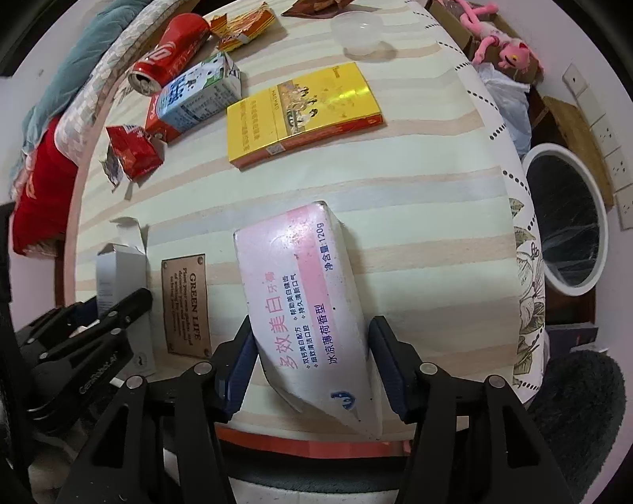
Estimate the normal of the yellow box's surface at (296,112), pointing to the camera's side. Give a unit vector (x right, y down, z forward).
[-0.25, -0.09, -0.96]
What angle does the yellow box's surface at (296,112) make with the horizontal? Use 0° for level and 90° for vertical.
1°
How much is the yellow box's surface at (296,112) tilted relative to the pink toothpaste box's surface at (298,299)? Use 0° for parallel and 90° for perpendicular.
3°
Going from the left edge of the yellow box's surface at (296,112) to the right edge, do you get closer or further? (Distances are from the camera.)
Closer
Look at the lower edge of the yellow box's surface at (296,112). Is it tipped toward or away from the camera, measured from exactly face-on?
Toward
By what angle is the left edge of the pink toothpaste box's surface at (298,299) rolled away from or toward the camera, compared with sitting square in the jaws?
15° away
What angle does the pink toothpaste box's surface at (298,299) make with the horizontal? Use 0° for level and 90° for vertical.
2°
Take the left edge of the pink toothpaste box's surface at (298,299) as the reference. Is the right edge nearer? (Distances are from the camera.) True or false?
True
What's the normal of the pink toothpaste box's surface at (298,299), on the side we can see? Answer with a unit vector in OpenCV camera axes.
[-0.23, -0.14, -0.96]
